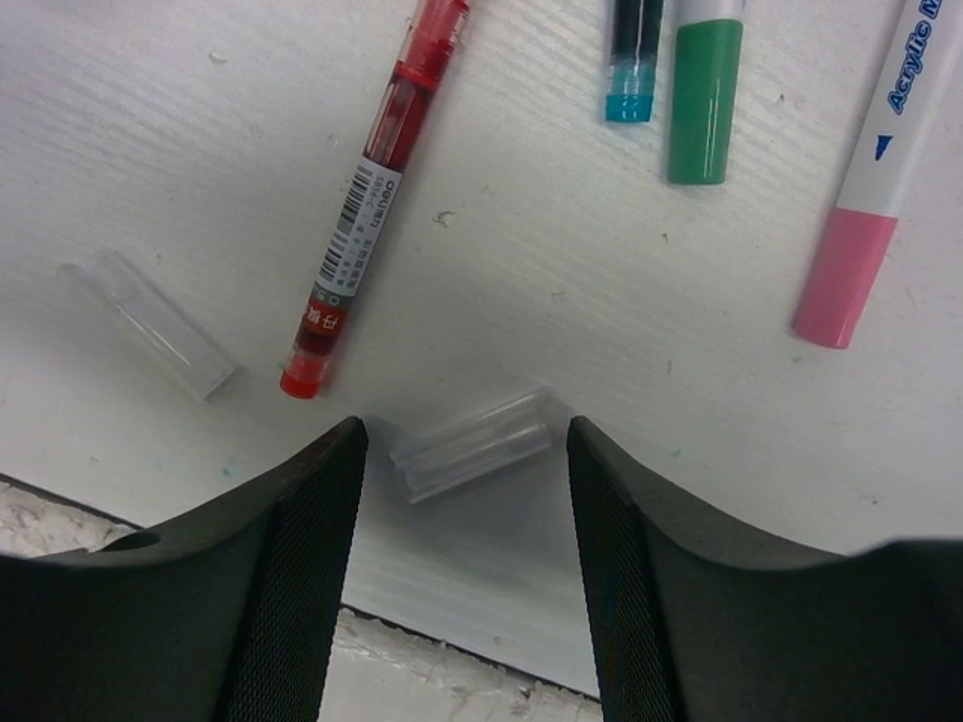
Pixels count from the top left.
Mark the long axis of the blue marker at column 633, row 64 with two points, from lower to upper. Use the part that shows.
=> column 628, row 123 and column 638, row 0
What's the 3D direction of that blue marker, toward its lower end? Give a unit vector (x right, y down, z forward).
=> (-0.01, 0.93, 0.36)
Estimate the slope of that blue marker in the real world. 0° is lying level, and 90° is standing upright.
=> 2 deg.
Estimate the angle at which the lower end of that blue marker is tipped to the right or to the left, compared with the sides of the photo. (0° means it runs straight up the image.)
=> To the left by 5 deg.
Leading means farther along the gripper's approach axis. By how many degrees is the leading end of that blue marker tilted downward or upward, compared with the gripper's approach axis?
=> Upward by 63 deg.
